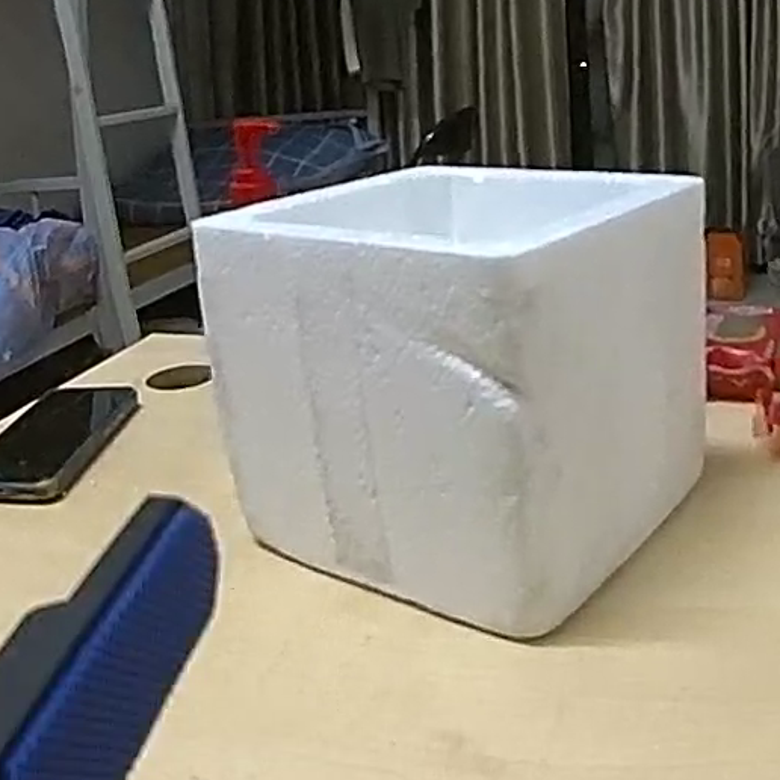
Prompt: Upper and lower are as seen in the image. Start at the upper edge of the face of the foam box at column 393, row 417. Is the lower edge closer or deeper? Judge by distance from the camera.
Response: deeper

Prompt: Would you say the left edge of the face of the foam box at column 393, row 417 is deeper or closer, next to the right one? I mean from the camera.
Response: deeper

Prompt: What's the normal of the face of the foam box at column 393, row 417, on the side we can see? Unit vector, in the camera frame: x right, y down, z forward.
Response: [-0.64, 0.34, -0.69]

